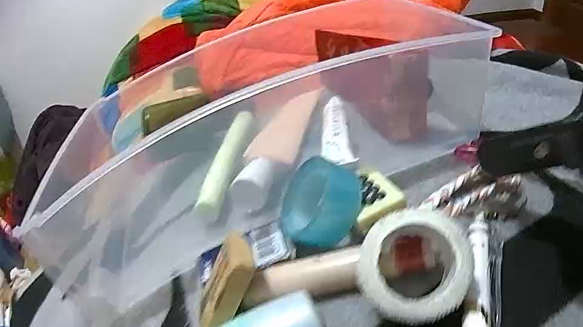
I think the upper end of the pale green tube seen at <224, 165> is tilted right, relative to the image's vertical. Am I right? yes
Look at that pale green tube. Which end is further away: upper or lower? lower
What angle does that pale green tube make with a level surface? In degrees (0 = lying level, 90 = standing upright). 45 degrees
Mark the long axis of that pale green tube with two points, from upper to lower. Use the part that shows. <250, 112> and <202, 220>
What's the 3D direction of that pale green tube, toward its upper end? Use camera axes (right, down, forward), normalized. x=0.47, y=-0.81, z=-0.34
